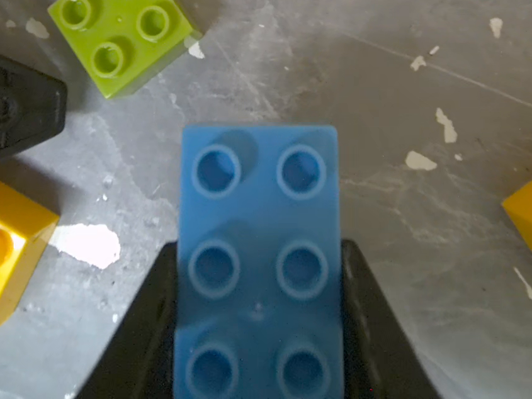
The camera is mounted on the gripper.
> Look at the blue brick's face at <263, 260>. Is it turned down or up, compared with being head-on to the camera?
Down.
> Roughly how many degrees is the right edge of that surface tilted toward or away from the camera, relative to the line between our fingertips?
Away from the camera by 3°.
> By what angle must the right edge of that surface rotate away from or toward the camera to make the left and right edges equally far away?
Turn it toward the camera by 4°.
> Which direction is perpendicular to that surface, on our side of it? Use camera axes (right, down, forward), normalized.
[0.07, 0.20, -0.98]
